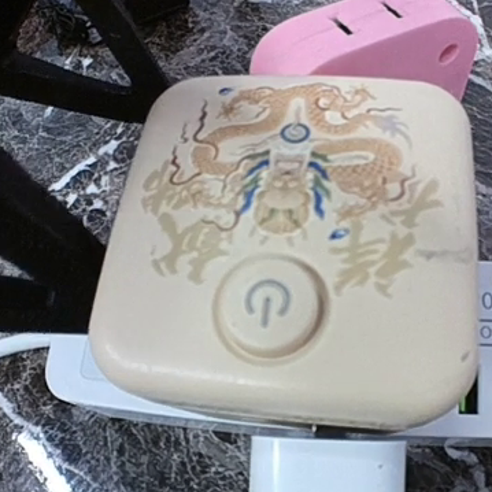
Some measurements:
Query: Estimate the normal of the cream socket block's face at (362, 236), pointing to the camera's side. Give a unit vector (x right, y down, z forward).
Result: (-0.19, -0.39, -0.90)
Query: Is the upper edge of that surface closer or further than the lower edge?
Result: Further.
